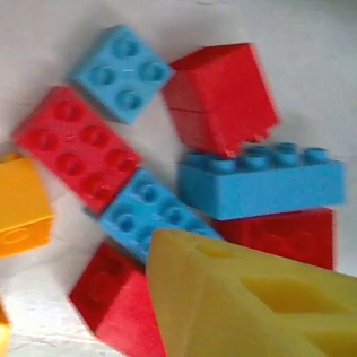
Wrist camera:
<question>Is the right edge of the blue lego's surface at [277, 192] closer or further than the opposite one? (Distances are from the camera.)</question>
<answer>further</answer>
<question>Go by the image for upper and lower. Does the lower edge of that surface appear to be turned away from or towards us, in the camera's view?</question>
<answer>away from us</answer>
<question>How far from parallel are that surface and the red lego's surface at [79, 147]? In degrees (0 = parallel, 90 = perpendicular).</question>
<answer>2°</answer>
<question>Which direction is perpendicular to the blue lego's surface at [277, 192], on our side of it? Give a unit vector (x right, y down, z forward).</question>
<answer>(0.53, 0.19, -0.83)</answer>
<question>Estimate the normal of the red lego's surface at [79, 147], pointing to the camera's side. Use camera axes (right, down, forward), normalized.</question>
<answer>(0.55, 0.21, -0.81)</answer>
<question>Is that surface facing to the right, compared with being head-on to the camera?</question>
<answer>yes</answer>
